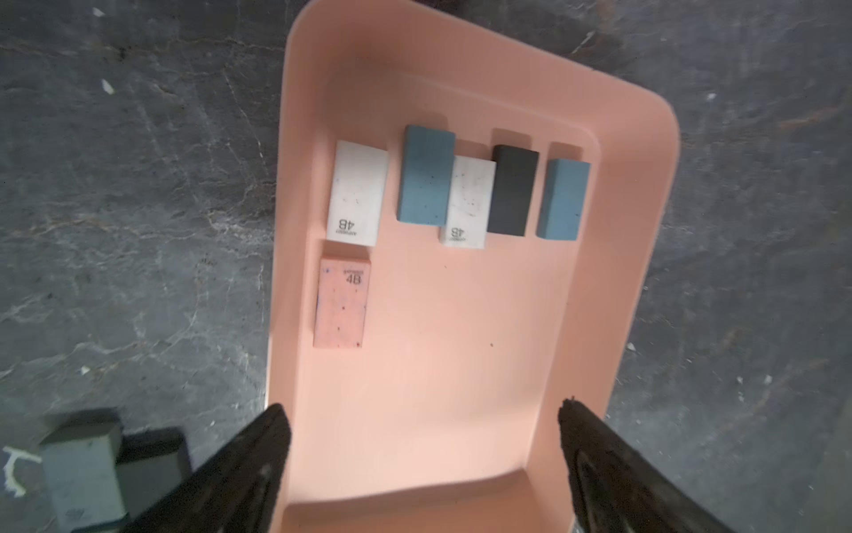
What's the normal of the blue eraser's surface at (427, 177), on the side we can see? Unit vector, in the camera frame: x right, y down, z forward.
[0.26, 0.28, -0.93]
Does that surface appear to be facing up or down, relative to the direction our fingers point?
Up.
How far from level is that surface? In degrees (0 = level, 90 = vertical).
1 deg.
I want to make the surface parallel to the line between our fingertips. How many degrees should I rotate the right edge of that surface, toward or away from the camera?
Turn it toward the camera by 15 deg.
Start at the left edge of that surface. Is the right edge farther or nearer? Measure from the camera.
Farther.
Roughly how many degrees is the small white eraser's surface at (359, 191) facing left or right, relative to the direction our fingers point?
Right by 18 deg.
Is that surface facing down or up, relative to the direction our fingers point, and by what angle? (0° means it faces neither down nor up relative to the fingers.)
Up by 12 deg.
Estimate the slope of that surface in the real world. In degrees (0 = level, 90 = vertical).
3 deg.
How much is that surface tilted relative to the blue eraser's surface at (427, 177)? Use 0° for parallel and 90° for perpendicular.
2 deg.
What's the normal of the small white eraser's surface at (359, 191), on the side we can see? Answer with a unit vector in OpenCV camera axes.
[0.30, 0.28, -0.91]
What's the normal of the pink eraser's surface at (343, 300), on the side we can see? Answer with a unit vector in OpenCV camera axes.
[0.28, 0.21, -0.94]
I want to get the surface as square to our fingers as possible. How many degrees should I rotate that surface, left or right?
Turn it left by 17 deg.
